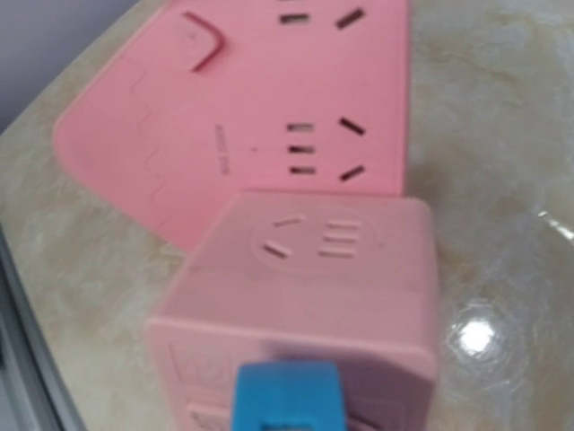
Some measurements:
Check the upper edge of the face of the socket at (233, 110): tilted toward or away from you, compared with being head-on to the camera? Toward
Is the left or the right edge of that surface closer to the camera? Right
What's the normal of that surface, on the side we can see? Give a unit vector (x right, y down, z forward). (-0.23, 0.46, -0.86)
